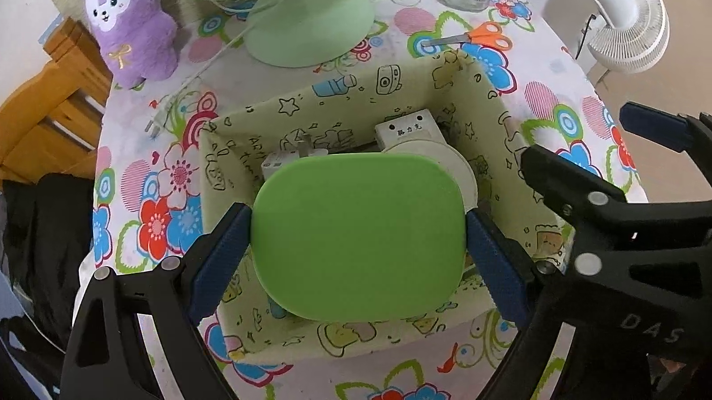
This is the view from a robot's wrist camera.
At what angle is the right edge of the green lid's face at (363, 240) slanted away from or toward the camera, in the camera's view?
1° away
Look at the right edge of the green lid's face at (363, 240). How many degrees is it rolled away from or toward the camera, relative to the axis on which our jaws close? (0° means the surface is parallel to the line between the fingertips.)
1° toward
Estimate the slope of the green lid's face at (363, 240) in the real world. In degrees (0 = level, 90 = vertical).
11°
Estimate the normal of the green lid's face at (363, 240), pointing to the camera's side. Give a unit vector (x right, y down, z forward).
x=-0.01, y=-0.02, z=-1.00
